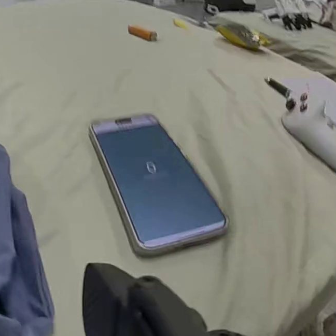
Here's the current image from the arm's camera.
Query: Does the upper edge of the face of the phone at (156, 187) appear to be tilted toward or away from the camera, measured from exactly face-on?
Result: Away.
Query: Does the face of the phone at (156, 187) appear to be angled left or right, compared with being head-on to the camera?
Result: Right.
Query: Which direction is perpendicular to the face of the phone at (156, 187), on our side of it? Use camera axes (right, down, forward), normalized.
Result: (0.21, -0.75, -0.63)
